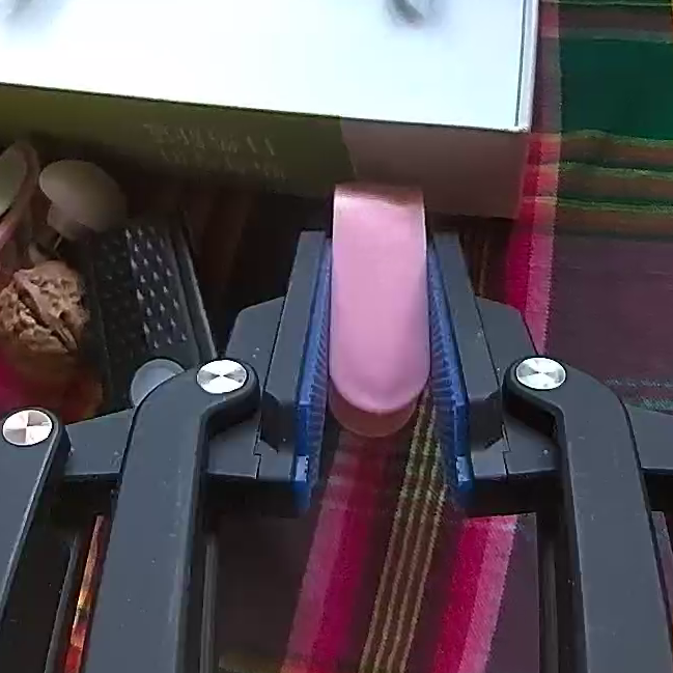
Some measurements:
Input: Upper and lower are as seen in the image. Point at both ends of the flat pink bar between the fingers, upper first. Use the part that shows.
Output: <382, 186> and <377, 436>
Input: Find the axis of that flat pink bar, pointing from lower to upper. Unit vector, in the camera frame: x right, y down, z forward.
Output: (0.05, -0.96, 0.29)
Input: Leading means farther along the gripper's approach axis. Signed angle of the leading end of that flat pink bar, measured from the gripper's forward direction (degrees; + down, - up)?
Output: -36
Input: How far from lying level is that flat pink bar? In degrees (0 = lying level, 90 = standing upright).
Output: 1 degree
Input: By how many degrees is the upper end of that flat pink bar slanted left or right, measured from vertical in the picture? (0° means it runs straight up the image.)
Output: right by 1 degree
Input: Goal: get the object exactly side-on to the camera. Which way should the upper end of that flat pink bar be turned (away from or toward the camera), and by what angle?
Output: turn it toward the camera by 20 degrees
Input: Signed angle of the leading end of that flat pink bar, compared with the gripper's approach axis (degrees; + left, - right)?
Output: -2
